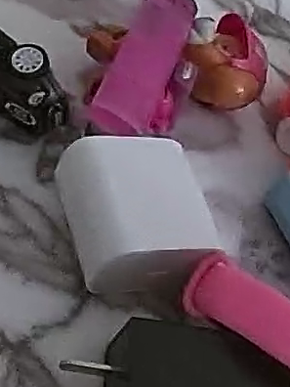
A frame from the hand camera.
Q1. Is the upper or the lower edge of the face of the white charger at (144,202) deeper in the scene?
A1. Upper

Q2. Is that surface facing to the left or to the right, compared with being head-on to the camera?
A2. Right

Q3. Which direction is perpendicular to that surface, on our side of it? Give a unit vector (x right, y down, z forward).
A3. x=0.39, y=-0.56, z=-0.73

